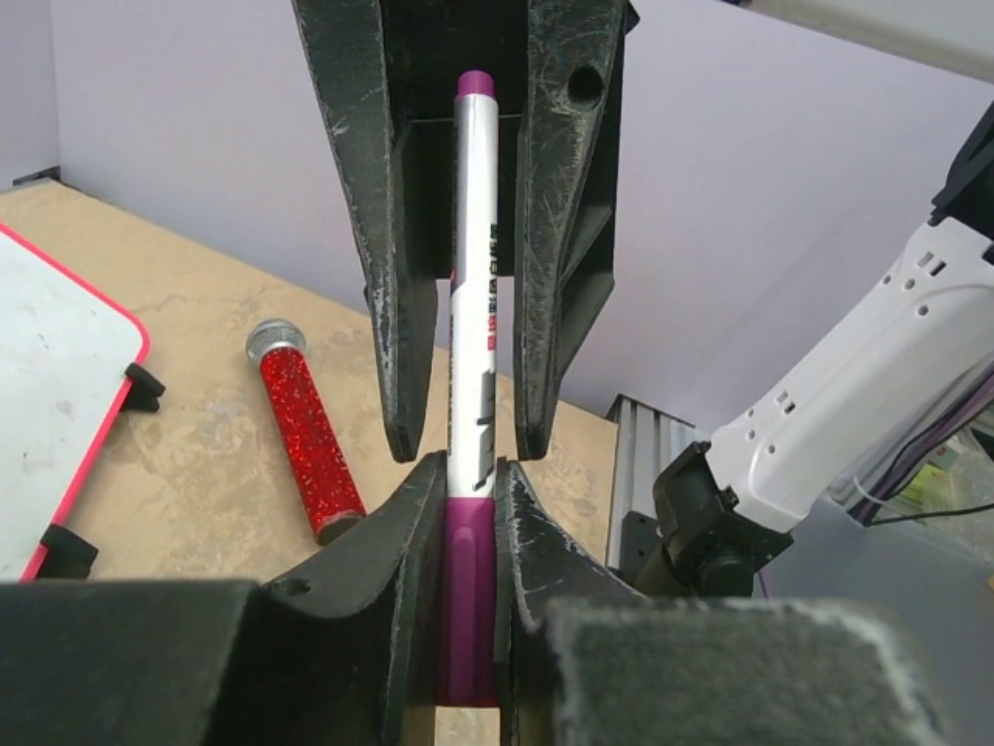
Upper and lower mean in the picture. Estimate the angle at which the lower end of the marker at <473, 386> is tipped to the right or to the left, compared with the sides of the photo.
1° left.
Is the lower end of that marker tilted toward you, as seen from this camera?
Yes.
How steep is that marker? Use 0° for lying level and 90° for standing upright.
38°.
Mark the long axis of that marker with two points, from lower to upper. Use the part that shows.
<467, 705> and <479, 72>
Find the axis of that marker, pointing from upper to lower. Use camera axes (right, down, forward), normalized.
x=-0.01, y=0.97, z=-0.26
